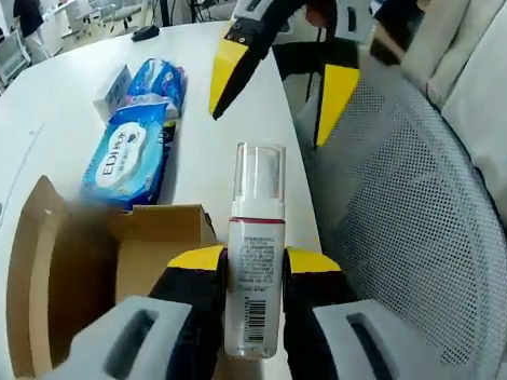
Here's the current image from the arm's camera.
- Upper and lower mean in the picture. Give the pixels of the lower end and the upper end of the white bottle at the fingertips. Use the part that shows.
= [248, 358] and [261, 144]
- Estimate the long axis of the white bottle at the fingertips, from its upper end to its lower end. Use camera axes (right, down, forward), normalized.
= (-0.06, 0.97, -0.23)
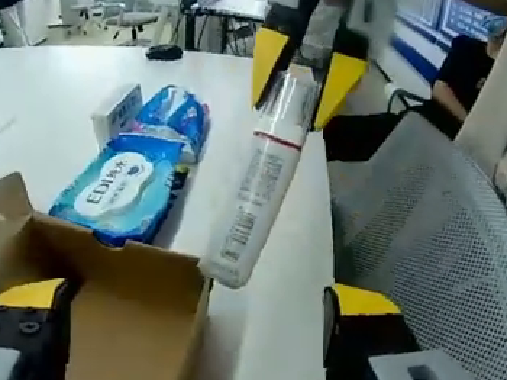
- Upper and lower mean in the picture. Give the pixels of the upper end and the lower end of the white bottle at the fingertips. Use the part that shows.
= [298, 73] and [222, 284]
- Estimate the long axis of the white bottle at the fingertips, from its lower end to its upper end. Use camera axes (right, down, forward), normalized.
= (0.34, -0.94, 0.06)
